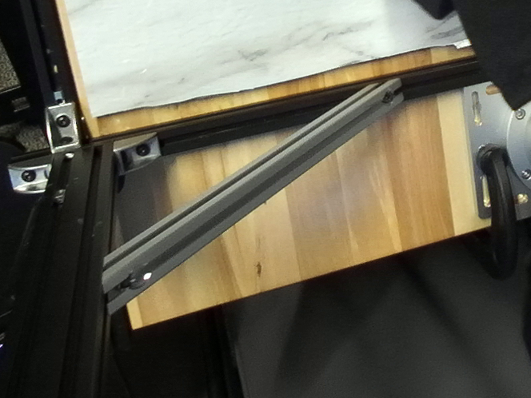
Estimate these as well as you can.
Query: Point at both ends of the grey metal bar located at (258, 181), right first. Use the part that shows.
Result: (401, 82) and (97, 293)
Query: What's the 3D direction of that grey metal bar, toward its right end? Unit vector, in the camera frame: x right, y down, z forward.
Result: x=0.60, y=-0.43, z=0.67
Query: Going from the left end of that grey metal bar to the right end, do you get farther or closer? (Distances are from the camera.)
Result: Farther.
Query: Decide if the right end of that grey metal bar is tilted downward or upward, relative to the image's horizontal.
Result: Up.
